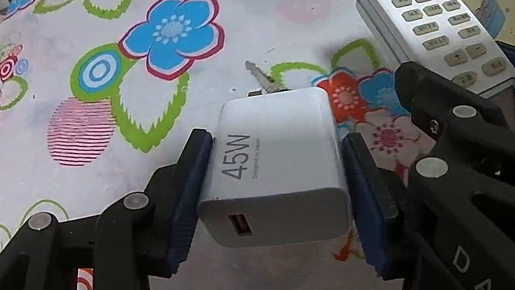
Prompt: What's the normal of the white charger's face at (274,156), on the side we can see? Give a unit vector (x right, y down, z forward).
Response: x=-0.21, y=-0.69, z=-0.70

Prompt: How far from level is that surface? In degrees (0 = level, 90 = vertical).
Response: 19 deg.

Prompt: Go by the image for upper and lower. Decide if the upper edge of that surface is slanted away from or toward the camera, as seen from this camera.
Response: Away.

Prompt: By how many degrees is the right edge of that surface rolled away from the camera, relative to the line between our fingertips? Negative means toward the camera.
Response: -11

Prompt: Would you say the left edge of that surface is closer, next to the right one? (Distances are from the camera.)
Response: No.

